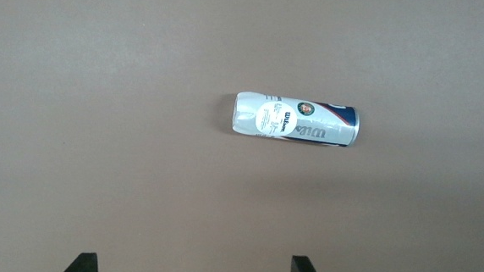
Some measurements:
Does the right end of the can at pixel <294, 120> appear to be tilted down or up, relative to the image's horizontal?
down
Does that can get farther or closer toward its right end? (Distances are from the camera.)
farther
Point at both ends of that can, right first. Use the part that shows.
<358, 130> and <233, 110>
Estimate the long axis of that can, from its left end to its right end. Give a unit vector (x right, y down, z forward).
[0.98, 0.15, 0.09]
